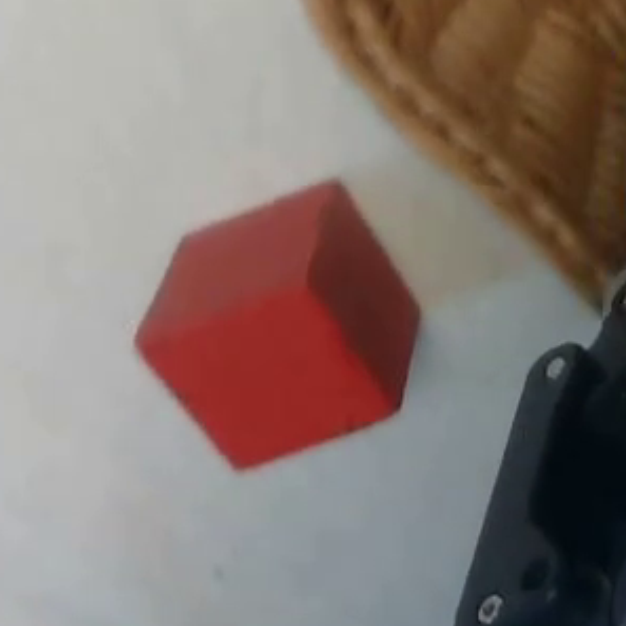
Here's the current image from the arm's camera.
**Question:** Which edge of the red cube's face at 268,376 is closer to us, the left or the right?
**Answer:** right

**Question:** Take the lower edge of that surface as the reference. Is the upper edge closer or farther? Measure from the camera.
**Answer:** closer

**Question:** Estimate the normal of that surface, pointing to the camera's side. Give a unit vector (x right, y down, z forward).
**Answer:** x=-0.16, y=0.59, z=-0.79

